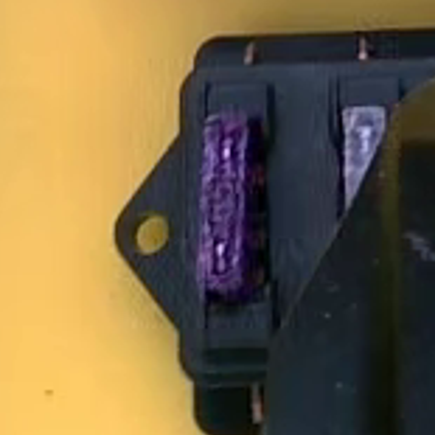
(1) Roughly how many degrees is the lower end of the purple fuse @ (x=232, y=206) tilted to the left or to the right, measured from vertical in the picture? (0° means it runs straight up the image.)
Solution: Left by 1°.
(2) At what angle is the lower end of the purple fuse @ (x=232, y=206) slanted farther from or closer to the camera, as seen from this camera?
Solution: Closer by 7°.
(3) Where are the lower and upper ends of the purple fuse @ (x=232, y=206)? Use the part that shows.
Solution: (x=231, y=302) and (x=233, y=113)
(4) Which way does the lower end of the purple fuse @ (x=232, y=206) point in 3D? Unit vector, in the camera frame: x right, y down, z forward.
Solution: [0.00, 0.99, -0.11]
